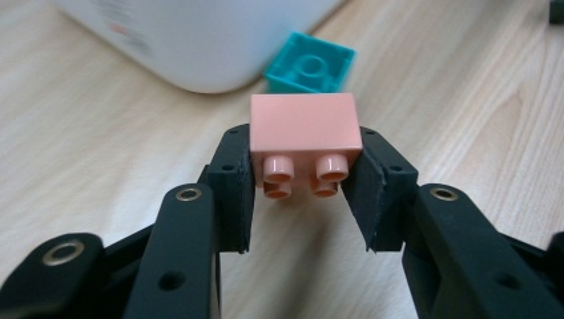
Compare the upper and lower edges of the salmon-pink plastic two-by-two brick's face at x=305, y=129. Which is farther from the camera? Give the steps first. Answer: Normal (right, down, forward): (0.02, -0.41, -0.91)
Result: the upper edge
